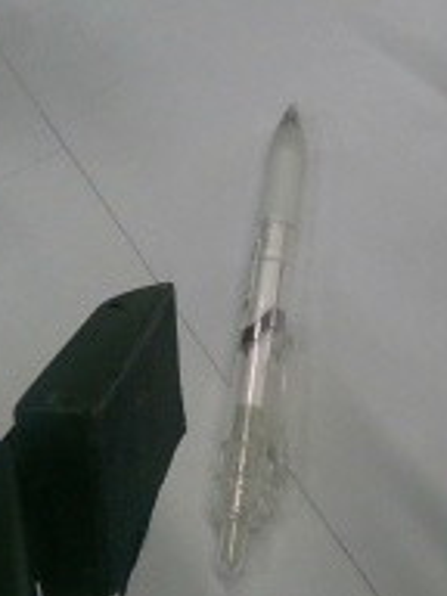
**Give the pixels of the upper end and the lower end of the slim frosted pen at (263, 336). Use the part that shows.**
(289, 106) and (237, 576)

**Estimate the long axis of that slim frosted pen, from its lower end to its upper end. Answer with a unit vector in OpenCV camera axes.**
[0.13, -0.84, 0.53]

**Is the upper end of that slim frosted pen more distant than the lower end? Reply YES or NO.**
YES

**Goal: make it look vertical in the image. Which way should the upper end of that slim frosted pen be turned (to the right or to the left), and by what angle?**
Turn it 6° left.

